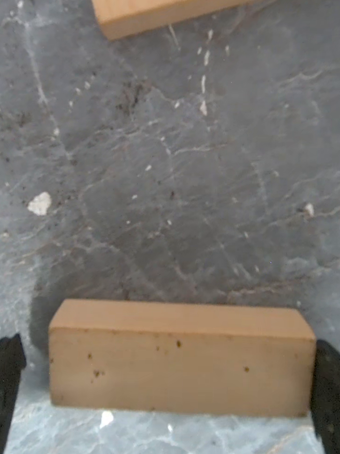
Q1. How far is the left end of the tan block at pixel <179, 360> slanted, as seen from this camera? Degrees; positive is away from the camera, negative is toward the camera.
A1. -3

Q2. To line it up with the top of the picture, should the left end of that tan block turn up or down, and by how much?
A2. turn it 3 degrees down

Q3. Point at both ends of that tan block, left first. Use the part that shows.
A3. <44, 353> and <320, 367>

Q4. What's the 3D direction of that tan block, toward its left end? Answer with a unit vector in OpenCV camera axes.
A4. [-1.00, -0.04, 0.00]

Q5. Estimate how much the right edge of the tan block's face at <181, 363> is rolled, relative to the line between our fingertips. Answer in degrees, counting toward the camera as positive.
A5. 2

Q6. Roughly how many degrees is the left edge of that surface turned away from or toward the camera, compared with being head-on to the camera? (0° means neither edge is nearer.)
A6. 2 degrees toward the camera

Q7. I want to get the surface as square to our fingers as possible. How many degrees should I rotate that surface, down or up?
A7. turn it 21 degrees down

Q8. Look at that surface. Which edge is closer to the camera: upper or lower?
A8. the upper edge

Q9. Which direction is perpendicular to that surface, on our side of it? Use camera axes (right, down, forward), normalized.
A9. [-0.01, 0.25, -0.97]

